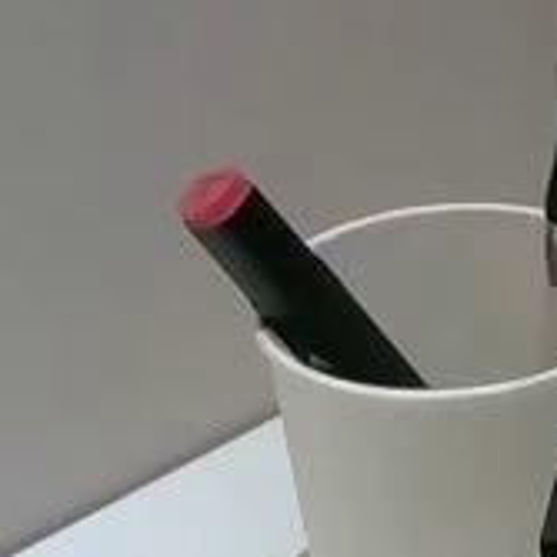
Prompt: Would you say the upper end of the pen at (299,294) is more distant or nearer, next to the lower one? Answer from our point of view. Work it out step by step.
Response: Ends: upper (190,183); lower (405,401)
Axis, lower to upper (right, down, forward): x=-0.59, y=-0.63, z=-0.50
Result: Nearer.

